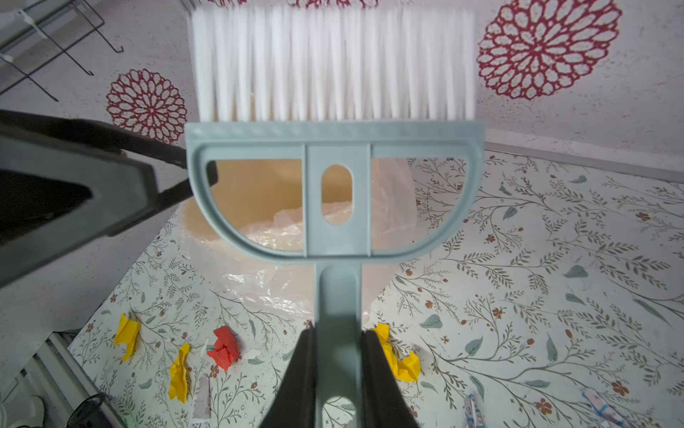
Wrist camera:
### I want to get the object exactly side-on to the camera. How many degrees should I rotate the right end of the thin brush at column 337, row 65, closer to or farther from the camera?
turn it closer to the camera by 4°

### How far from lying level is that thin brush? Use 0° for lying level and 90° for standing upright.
16°

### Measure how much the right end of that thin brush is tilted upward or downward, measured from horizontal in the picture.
down by 1°

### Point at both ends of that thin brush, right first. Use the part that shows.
column 486, row 68 and column 186, row 62

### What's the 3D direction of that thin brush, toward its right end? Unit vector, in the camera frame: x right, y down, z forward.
x=1.00, y=-0.02, z=0.07

